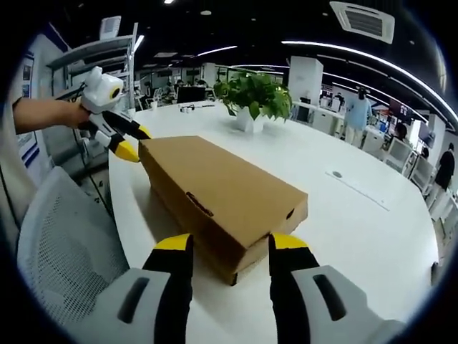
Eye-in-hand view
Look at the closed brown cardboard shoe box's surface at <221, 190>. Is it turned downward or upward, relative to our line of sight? up
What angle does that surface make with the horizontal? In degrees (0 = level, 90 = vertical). 2°
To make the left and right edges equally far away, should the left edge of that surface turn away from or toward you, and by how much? turn it 5° away from me
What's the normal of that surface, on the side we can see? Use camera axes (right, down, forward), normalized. [0.09, -0.84, -0.54]
